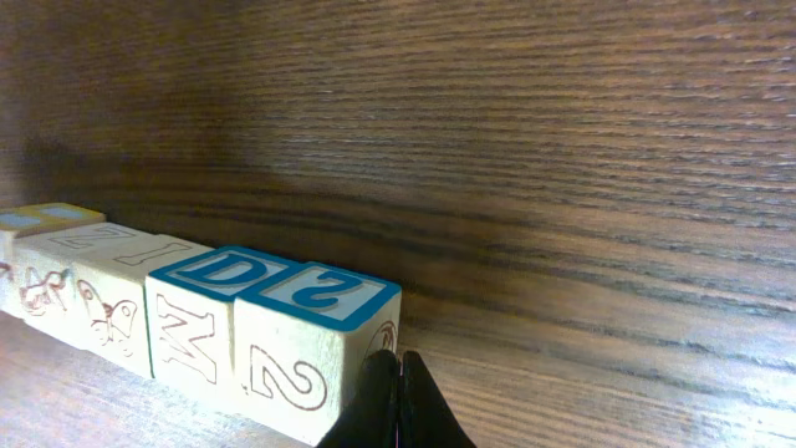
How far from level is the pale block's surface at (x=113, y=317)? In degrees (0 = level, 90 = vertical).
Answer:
2 deg.
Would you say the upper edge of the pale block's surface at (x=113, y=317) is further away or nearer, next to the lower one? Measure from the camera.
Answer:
Nearer.
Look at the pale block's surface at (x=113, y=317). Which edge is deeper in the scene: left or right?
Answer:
Left.
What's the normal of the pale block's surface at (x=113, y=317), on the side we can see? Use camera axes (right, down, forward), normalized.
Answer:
(-0.38, 0.21, -0.90)
